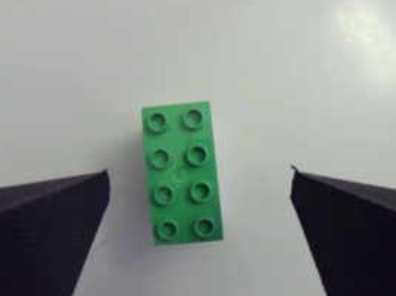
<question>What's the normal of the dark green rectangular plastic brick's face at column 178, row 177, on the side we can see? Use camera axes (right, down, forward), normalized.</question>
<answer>x=-0.01, y=0.02, z=-1.00</answer>
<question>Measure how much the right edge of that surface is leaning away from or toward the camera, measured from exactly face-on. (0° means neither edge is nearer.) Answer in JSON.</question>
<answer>{"direction": "toward", "degrees": 4}</answer>
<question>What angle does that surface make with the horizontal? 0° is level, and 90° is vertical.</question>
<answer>3 degrees.</answer>
